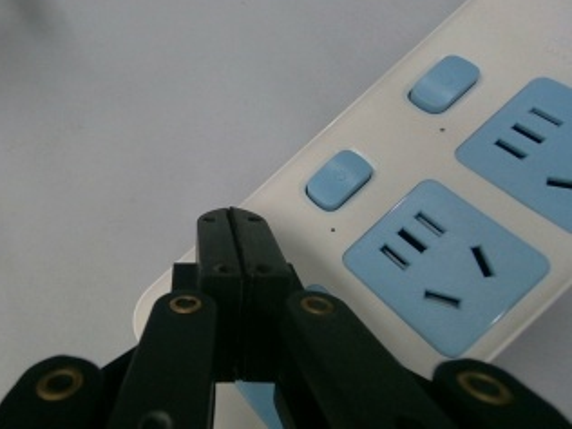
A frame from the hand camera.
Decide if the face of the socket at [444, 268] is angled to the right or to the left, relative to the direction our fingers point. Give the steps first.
Normal (right, down, forward): [-0.06, -0.35, -0.94]
Fingers: [-0.23, -0.31, 0.92]
Result: To the left
